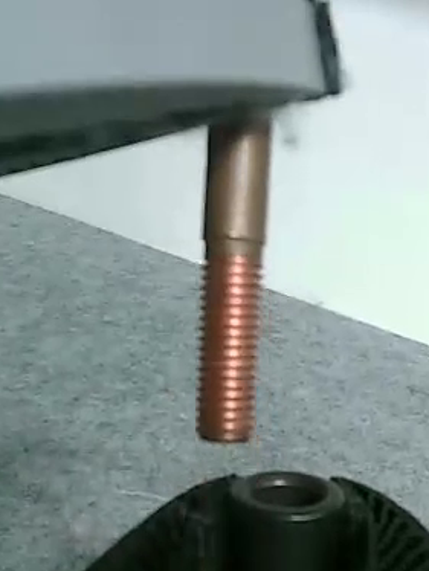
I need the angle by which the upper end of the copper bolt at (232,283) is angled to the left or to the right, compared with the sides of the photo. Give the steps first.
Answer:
Ends: upper (242,115); lower (222,442)
Result: 3 deg right.
